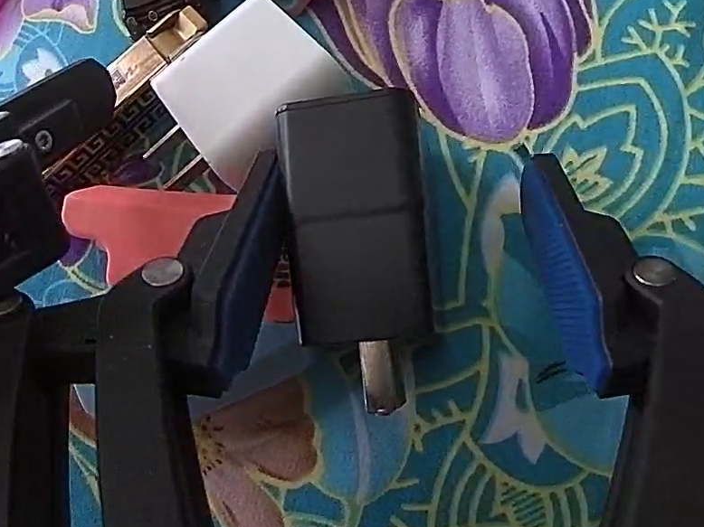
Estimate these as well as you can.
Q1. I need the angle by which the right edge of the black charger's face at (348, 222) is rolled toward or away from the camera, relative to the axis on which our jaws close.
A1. 8 degrees toward the camera

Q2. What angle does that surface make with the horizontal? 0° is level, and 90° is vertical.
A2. 3 degrees

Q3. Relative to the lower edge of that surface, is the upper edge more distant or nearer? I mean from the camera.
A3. more distant

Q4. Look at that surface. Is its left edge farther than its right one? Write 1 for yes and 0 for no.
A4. 1

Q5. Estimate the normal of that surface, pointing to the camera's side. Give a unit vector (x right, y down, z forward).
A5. (-0.22, -0.08, -0.97)

